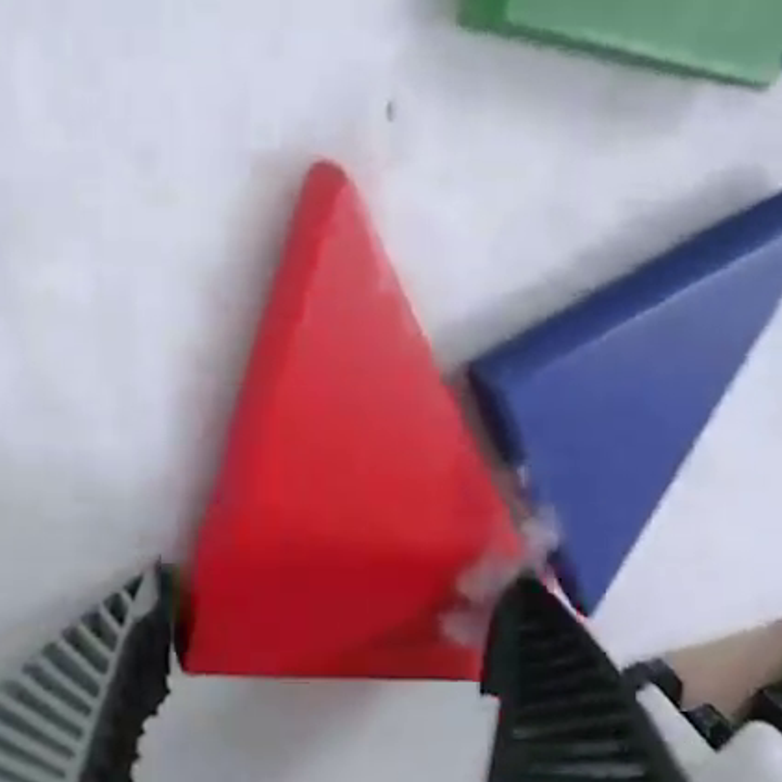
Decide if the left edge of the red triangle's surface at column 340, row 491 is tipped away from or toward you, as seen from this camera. Toward
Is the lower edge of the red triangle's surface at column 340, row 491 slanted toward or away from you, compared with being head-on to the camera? Away
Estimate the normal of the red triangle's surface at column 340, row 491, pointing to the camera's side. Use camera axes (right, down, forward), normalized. (0.37, 0.40, -0.84)
